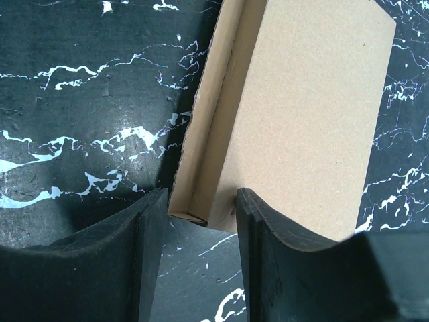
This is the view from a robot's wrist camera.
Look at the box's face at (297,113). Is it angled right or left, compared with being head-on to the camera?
right
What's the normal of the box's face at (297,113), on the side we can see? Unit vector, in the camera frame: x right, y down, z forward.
[0.47, 0.02, -0.88]
